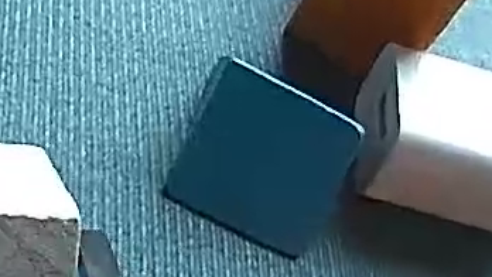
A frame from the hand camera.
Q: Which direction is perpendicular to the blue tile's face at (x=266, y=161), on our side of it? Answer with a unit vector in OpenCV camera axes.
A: (0.12, 0.12, -0.99)
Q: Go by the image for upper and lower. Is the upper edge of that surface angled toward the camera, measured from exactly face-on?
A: Yep
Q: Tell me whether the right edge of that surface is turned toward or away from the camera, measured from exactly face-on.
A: Away
